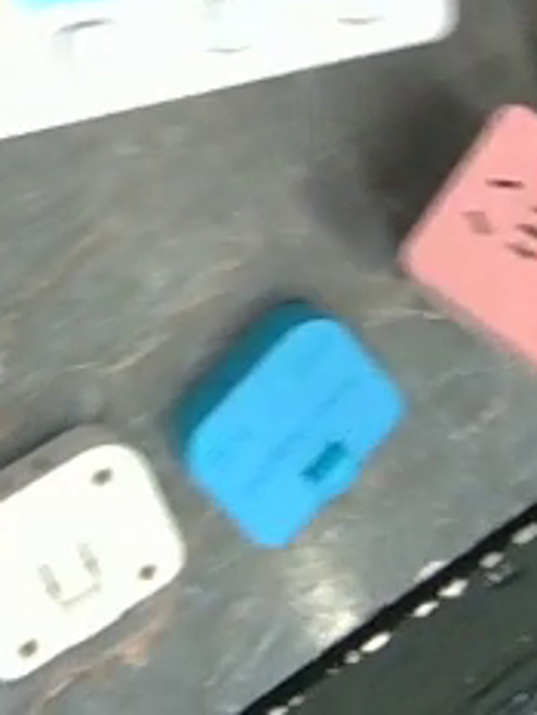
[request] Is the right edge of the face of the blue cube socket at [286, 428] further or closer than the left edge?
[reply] further
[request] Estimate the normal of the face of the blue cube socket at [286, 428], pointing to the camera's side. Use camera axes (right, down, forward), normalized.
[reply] (0.43, 0.35, -0.83)
